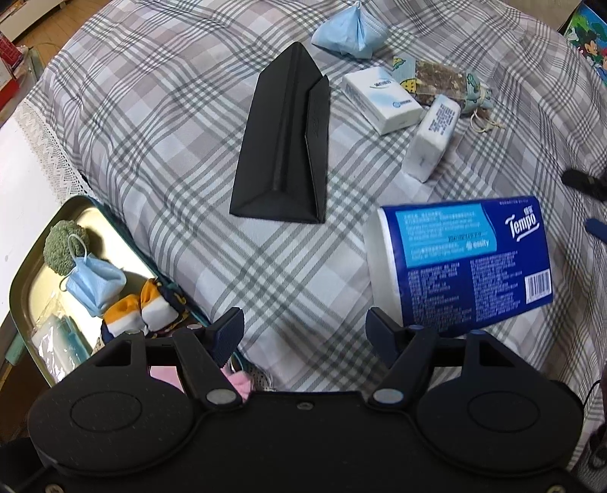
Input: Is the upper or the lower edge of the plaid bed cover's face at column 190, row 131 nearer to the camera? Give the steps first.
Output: Normal (right, down, forward): x=0.07, y=-0.19, z=-0.98
Result: the lower edge
